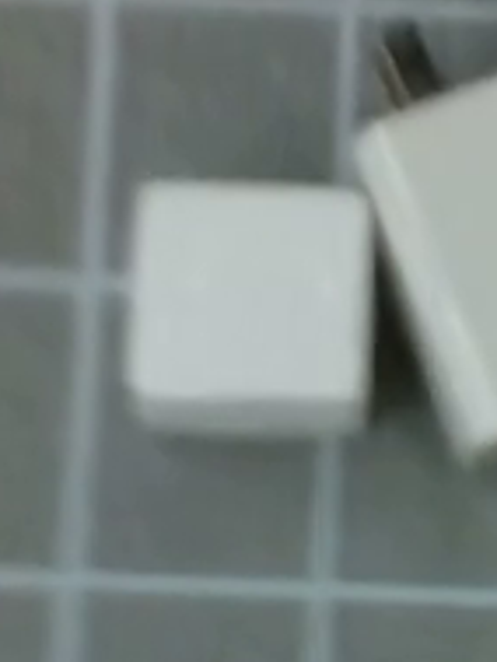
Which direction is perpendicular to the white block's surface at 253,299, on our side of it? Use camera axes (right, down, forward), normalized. x=0.00, y=-0.23, z=-0.97
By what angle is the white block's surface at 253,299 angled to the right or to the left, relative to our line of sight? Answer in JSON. {"direction": "none", "degrees": 0}
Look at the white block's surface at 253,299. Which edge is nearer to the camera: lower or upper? lower
